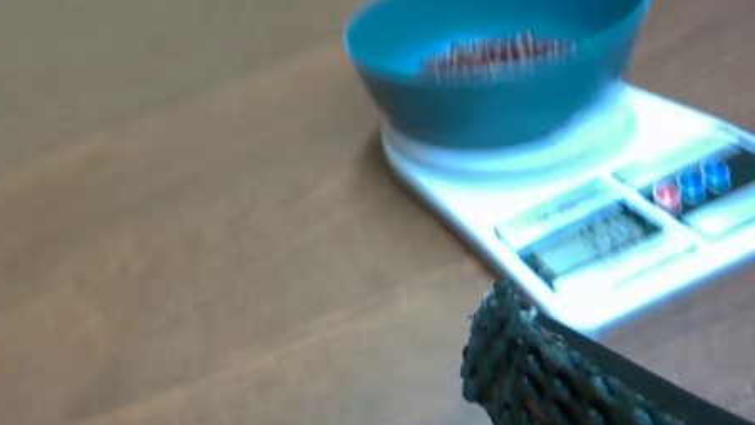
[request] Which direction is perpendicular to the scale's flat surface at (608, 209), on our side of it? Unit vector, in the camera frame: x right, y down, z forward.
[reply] [-0.11, -0.68, -0.73]
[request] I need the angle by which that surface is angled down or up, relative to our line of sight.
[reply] 44° up
